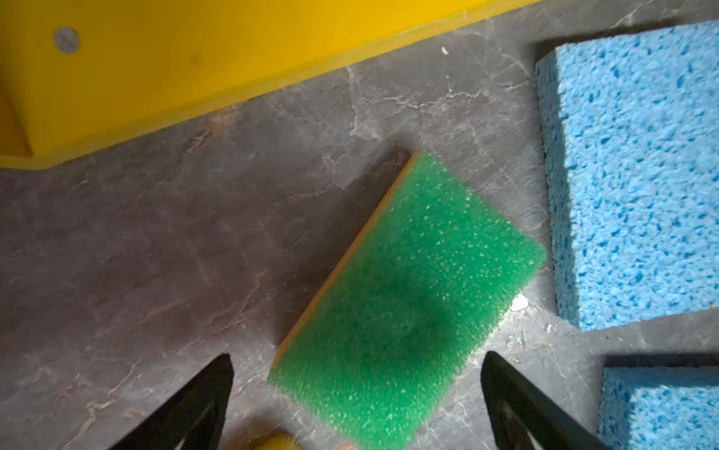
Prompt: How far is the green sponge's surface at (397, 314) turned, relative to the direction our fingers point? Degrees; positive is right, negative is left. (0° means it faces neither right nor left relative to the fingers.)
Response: 1

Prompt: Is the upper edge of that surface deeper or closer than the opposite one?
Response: Closer.

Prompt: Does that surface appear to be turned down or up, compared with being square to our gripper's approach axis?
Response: Up.

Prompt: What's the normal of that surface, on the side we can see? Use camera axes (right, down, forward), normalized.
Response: [0.04, 0.12, -0.99]

